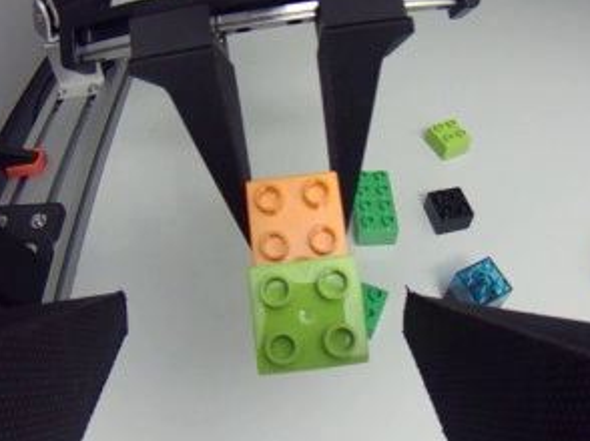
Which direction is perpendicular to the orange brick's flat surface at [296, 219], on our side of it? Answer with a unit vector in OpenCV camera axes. [0.01, -0.29, -0.96]
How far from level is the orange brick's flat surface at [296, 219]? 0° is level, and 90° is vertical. 21 degrees.
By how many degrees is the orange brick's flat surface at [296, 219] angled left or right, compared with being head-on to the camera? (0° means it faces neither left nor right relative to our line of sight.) 1 degree right.
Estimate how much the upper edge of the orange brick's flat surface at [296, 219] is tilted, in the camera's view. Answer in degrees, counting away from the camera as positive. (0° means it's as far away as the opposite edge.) 17
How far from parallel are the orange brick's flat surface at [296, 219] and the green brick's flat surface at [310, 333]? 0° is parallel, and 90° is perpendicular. 2 degrees.
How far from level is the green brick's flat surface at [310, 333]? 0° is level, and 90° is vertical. 23 degrees.
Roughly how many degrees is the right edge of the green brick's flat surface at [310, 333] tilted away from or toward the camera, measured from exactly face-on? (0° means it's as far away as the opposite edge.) 4 degrees away from the camera.
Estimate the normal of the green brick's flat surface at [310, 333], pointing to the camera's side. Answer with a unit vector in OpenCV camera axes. [0.03, -0.26, -0.97]
